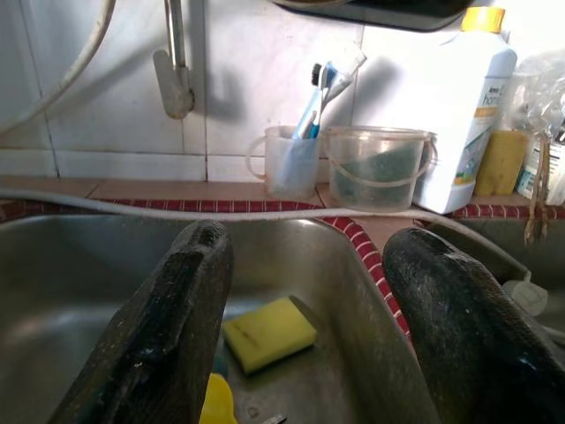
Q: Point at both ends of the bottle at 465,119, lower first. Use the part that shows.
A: 443,213 and 492,7
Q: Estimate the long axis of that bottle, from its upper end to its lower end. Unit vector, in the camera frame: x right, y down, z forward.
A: x=-0.05, y=0.92, z=0.38
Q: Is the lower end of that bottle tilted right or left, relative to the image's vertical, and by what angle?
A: 13° left
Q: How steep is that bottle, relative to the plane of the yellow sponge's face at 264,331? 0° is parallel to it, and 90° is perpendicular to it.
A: 76°
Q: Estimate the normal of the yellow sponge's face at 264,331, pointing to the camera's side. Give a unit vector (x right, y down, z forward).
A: x=0.05, y=-0.80, z=-0.60
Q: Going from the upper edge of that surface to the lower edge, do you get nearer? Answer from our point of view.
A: yes
